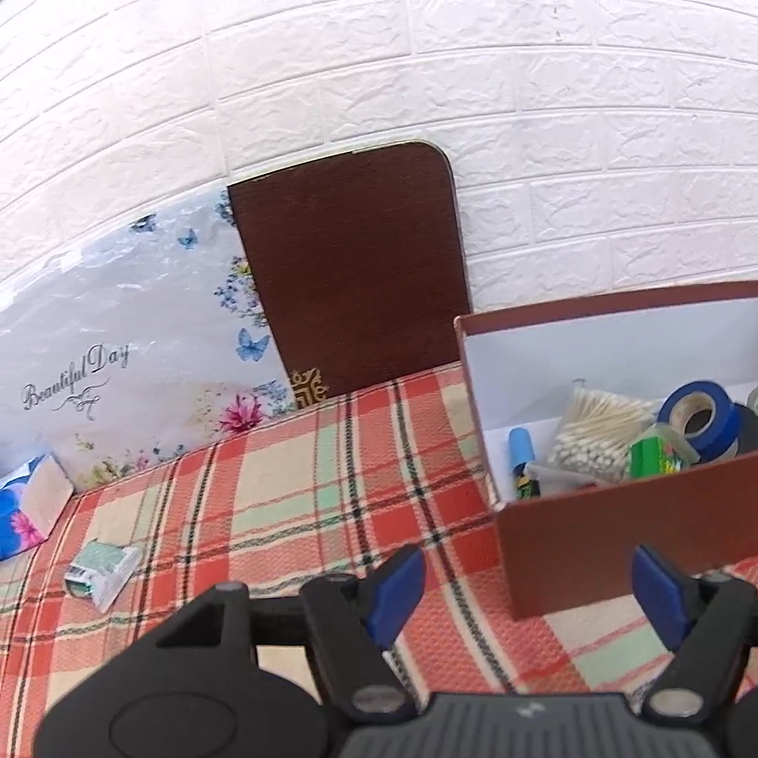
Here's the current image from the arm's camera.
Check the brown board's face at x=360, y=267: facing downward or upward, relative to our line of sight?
down

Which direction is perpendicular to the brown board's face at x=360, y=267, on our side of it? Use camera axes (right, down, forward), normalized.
[0.11, 0.39, -0.91]

